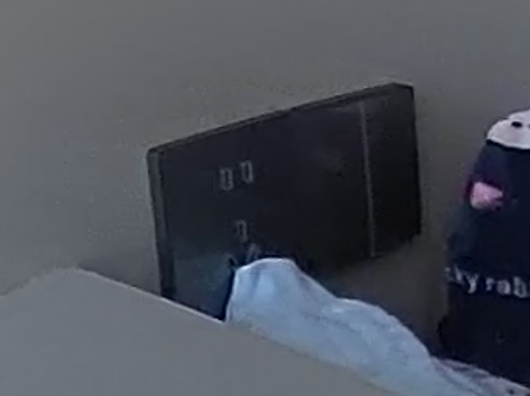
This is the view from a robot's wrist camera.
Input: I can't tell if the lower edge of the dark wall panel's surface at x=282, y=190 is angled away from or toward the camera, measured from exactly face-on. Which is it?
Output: away
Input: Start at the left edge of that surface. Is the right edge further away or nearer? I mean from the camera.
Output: further away
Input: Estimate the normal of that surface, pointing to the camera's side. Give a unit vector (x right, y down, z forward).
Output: [0.71, 0.18, -0.69]
